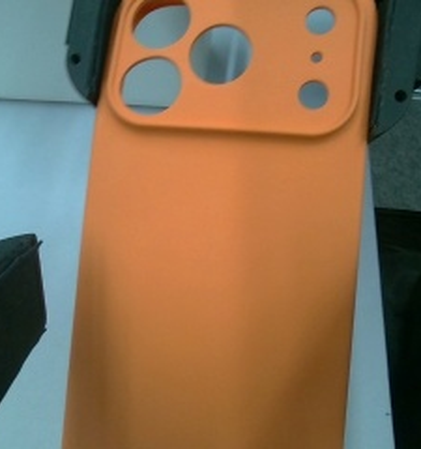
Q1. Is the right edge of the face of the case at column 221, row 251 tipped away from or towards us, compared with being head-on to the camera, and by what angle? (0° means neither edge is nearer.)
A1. 1 degree towards us

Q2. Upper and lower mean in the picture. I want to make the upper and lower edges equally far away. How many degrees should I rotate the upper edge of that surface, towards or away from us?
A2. 0 degrees

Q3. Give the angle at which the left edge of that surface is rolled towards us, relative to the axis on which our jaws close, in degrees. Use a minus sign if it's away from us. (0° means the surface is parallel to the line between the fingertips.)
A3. -5

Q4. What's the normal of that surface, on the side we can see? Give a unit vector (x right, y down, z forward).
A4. (-0.04, -0.07, -1.00)

